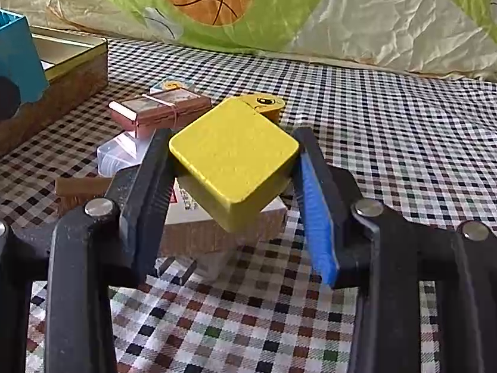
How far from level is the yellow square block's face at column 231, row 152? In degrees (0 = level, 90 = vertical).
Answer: 28 degrees
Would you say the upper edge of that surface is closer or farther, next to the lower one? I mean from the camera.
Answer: farther
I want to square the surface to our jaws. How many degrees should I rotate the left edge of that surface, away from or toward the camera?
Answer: turn it away from the camera by 1 degree
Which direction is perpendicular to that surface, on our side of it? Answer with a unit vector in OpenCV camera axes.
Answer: x=0.05, y=-0.42, z=-0.90
